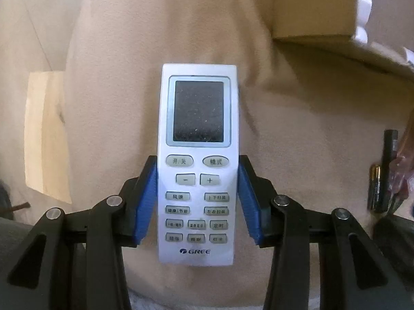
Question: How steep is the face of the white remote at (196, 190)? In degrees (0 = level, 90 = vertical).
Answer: 11°.

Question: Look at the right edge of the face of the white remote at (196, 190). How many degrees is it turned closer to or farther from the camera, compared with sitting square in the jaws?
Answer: Closer by 1°.

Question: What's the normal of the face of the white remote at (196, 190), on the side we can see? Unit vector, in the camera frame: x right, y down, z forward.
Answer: (0.04, -0.04, -1.00)

